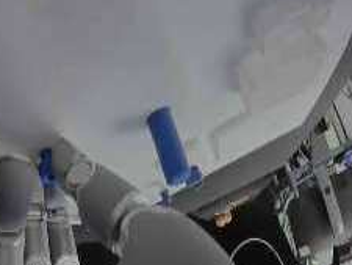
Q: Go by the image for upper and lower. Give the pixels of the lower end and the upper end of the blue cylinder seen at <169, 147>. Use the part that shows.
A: <181, 184> and <156, 109>
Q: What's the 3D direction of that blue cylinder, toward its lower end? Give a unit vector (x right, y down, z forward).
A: x=0.36, y=0.83, z=-0.43
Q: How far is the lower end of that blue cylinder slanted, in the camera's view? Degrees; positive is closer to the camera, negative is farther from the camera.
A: 24
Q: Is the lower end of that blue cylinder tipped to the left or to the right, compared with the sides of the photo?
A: Right.
